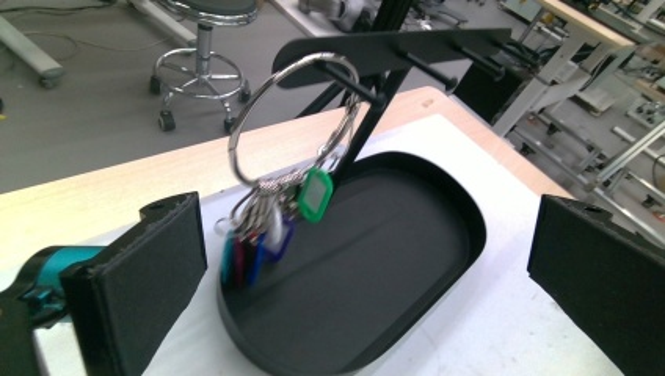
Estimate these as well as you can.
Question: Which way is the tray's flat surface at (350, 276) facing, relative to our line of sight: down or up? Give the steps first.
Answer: Normal (right, down, forward): (0.33, -0.64, -0.70)
Result: Up

